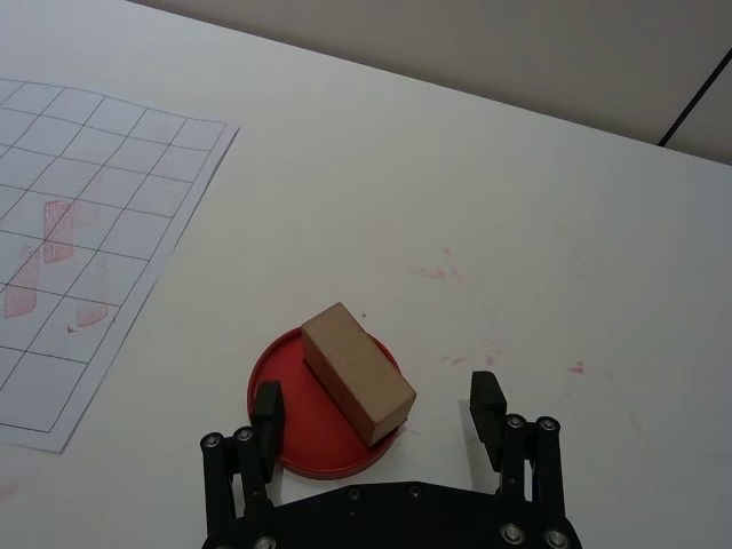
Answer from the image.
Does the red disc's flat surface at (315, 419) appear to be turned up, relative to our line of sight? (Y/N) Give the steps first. Normal (right, down, forward): [0.10, -0.60, -0.79]
Result: Y
